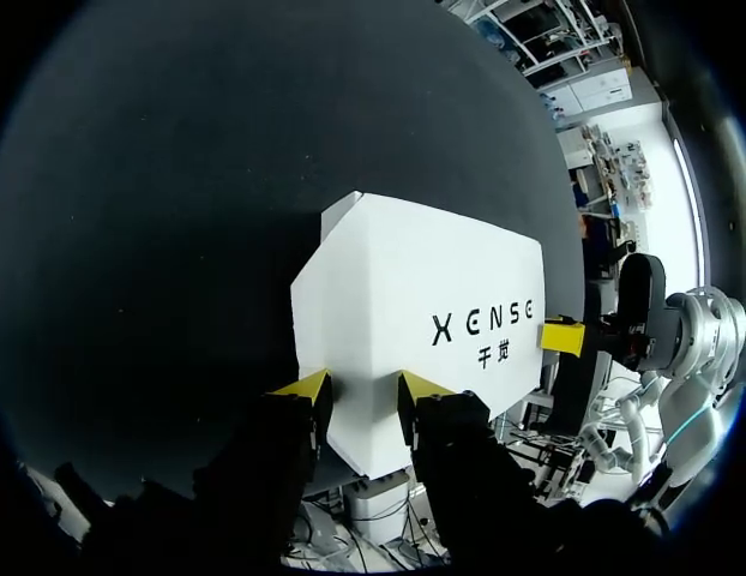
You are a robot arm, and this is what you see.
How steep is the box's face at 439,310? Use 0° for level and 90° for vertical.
1 deg
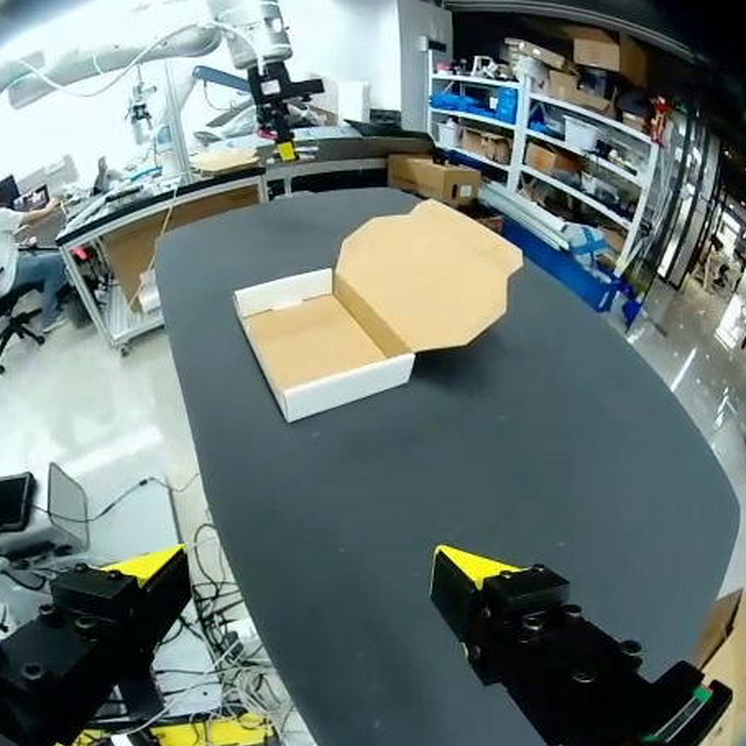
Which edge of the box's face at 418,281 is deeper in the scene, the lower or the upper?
Upper
